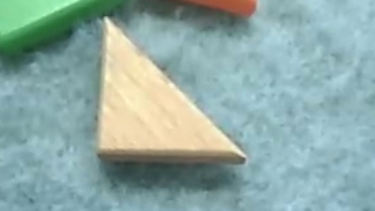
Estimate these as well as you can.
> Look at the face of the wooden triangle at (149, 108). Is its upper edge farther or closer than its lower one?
Farther.
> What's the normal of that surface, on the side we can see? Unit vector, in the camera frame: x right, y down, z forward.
(0.03, -0.38, -0.93)
